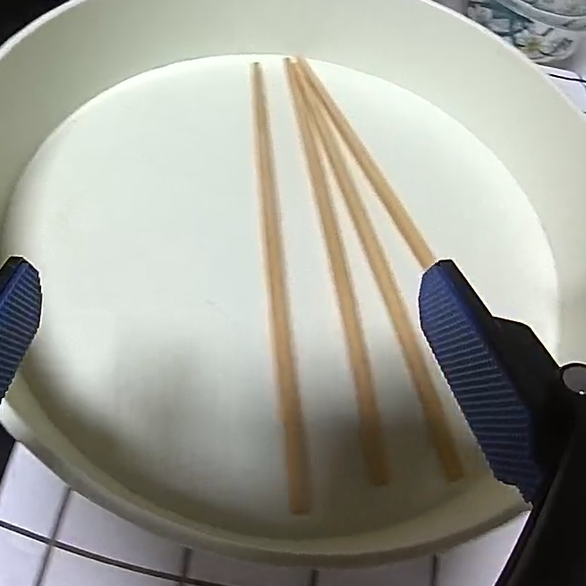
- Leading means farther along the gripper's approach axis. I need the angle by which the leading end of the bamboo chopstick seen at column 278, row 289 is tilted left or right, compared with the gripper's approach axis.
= Left by 2°.
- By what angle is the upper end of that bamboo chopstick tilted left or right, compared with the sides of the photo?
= Left by 6°.
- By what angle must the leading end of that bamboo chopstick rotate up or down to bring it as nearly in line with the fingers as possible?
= Turn it down by 28°.
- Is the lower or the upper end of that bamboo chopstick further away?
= Upper.
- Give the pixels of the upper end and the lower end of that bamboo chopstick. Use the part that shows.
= column 253, row 63 and column 299, row 513
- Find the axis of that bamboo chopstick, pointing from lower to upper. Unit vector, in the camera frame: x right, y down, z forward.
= x=-0.11, y=-0.87, z=0.47
